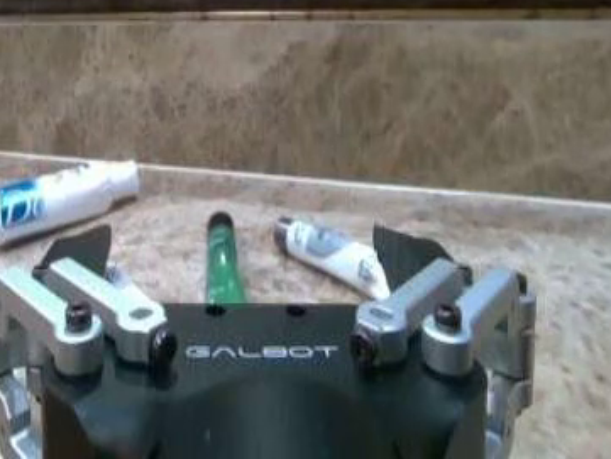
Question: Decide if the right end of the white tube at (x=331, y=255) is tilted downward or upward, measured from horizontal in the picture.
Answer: Down

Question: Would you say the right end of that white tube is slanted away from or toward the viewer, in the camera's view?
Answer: Toward

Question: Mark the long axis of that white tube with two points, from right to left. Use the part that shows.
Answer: (x=390, y=285) and (x=275, y=226)

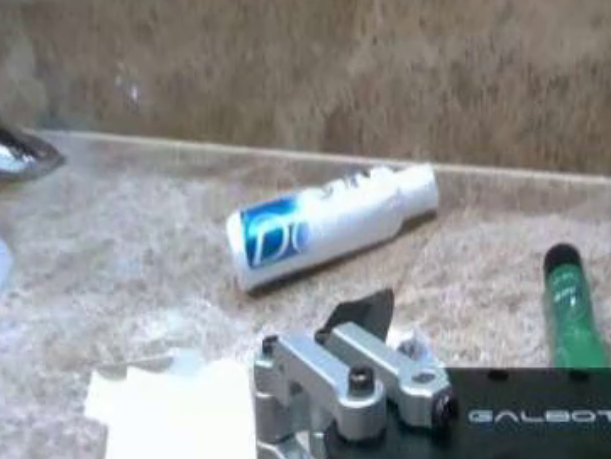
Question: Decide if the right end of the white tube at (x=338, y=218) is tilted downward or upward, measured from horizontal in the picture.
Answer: Up

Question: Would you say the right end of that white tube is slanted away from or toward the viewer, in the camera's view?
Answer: Away

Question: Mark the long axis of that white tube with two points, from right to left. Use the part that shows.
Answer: (x=435, y=184) and (x=231, y=257)

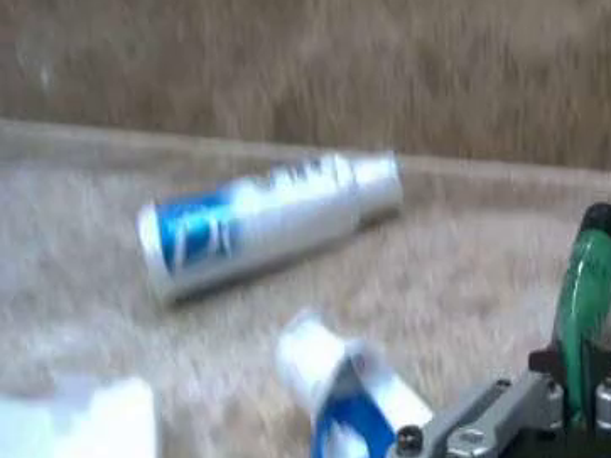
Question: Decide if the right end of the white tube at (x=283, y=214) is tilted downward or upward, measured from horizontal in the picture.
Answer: Up

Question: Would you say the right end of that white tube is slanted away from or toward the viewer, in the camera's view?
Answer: Away

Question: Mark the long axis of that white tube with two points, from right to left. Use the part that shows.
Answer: (x=397, y=171) and (x=146, y=265)

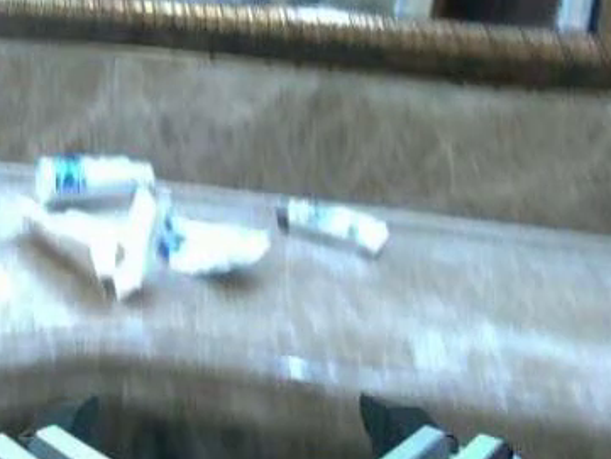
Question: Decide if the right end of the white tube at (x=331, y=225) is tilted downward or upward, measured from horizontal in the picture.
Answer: Down

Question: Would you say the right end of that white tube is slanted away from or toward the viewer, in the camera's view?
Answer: Toward

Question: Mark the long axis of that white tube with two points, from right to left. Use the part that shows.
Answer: (x=388, y=239) and (x=276, y=212)

